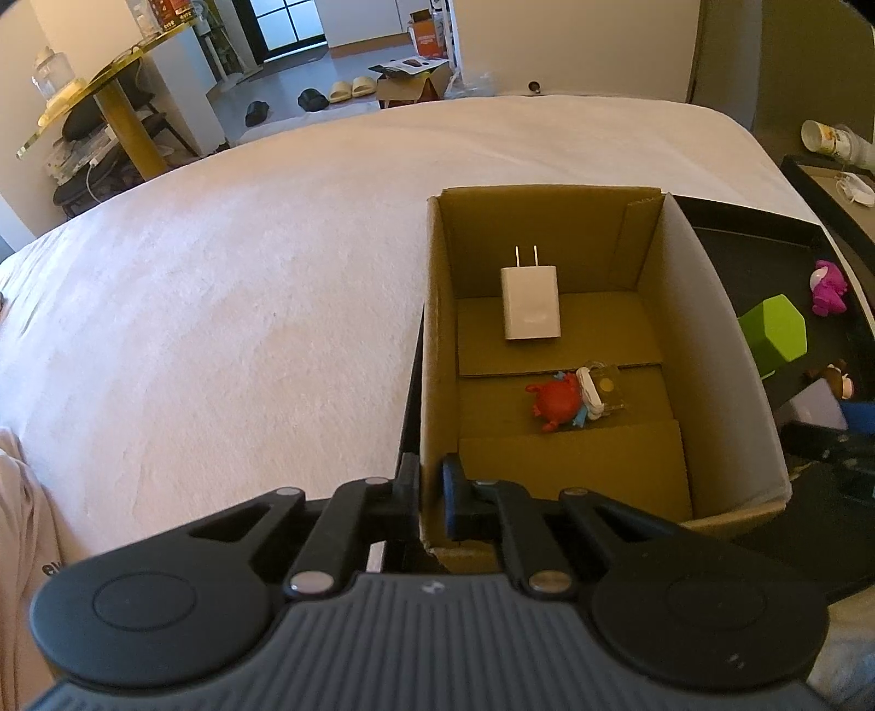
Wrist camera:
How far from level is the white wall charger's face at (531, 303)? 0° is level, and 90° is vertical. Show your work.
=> Normal (right, down, forward): [-0.13, 0.11, -0.99]
Up: [-0.14, -0.52, -0.84]
Result: 38°.
